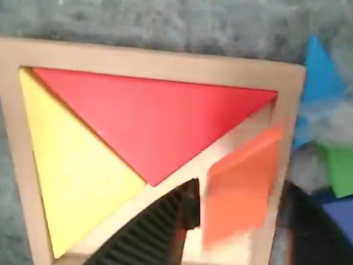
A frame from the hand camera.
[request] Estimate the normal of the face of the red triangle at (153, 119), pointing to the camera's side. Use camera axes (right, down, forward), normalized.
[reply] (-0.16, 0.34, -0.93)
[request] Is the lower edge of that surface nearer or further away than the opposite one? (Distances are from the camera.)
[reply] Further away
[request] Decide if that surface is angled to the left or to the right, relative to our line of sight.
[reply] Left
